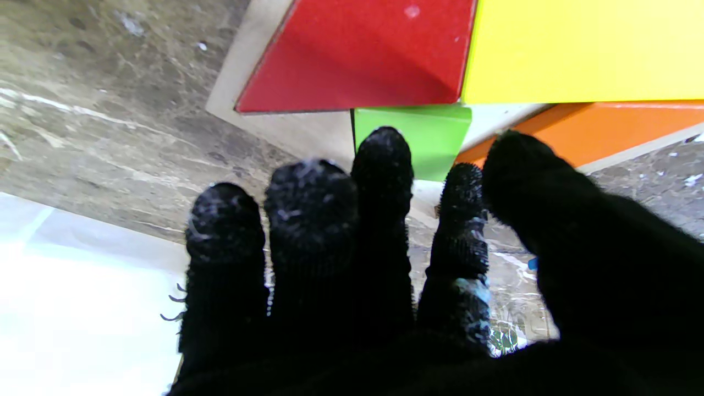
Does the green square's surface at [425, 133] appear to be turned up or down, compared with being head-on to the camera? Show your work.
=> Normal (right, down, forward): x=-0.09, y=0.80, z=-0.60
Result: Down
